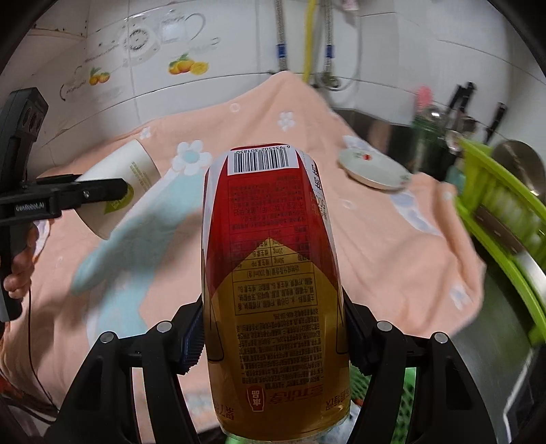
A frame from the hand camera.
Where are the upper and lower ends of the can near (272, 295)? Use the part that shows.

(254, 145) and (293, 441)

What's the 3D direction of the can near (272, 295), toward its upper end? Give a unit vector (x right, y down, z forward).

[-0.13, -0.93, 0.34]

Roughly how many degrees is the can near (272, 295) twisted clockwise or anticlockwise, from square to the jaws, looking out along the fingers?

9° anticlockwise

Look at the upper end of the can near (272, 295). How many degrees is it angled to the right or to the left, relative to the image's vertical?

8° to the left

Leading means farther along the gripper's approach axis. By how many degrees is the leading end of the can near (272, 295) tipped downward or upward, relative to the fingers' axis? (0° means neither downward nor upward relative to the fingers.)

58° upward

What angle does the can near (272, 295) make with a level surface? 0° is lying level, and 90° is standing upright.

29°

